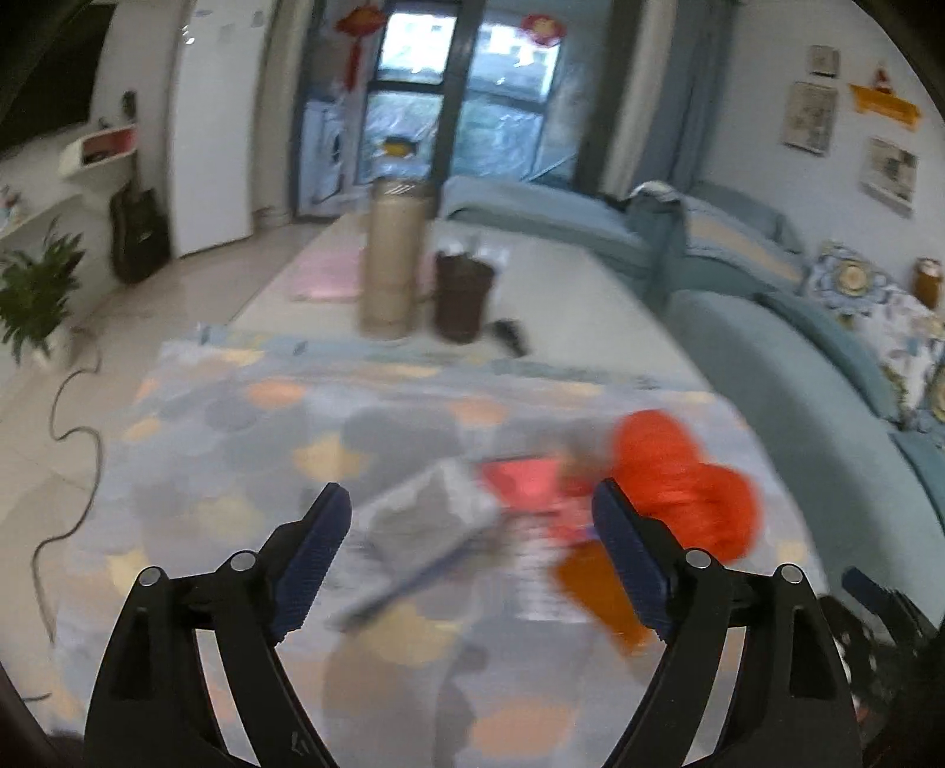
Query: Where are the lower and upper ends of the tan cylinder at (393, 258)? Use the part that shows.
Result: (386, 338) and (404, 178)
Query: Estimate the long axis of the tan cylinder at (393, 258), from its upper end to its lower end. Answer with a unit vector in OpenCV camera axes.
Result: (-0.19, 0.76, 0.62)
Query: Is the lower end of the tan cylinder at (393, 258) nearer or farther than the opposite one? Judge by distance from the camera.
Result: Farther
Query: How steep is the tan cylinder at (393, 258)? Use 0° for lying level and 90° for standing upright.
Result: 89 deg
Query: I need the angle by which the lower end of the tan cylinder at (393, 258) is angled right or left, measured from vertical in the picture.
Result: Left by 6 deg
